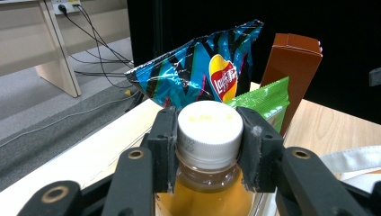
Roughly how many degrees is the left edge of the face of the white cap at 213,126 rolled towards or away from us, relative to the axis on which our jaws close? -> towards by 1 degree
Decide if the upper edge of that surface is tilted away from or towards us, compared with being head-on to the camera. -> away
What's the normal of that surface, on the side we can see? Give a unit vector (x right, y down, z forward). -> x=0.02, y=-0.79, z=-0.61
